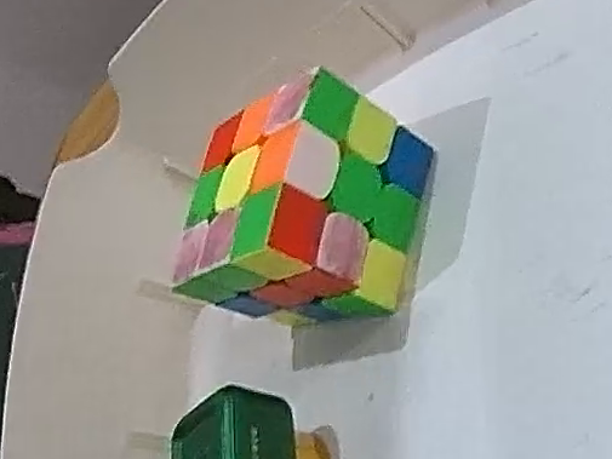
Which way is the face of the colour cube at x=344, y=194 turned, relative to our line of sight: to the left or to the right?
to the right

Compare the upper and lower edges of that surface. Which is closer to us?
the lower edge

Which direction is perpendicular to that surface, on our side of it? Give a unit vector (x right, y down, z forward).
x=0.61, y=-0.19, z=-0.77

